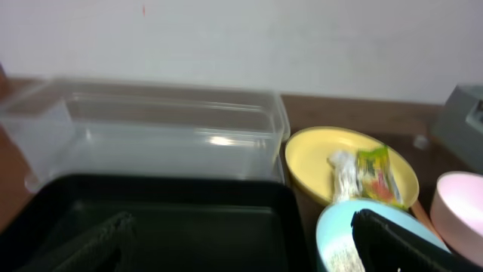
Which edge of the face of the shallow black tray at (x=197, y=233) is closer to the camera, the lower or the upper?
lower
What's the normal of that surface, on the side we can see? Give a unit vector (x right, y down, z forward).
[0.07, -0.83, -0.55]
